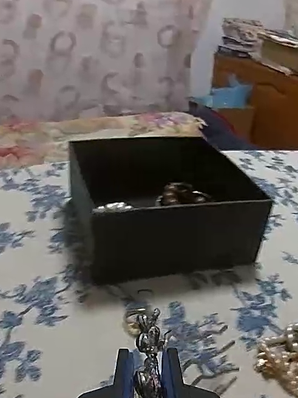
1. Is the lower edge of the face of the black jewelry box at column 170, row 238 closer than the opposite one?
No
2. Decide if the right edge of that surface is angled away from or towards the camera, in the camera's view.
Away
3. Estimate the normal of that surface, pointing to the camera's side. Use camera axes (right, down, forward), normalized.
[0.28, 0.50, -0.82]
